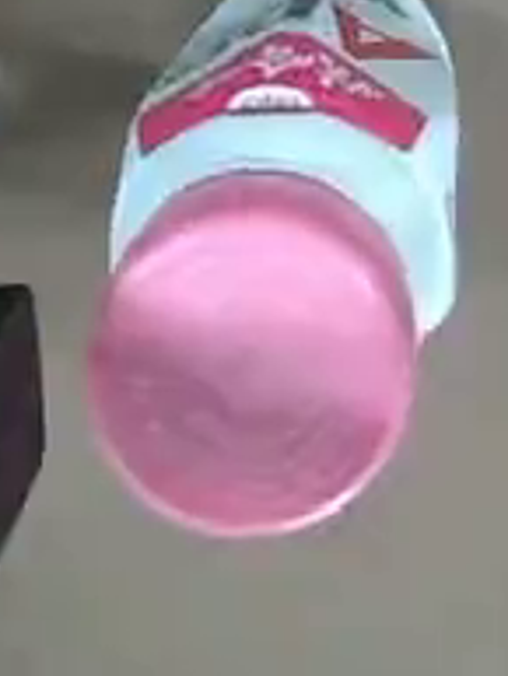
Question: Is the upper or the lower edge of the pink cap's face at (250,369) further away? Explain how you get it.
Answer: Normal (right, down, forward): x=-0.11, y=0.20, z=-0.97
Result: The lower edge.

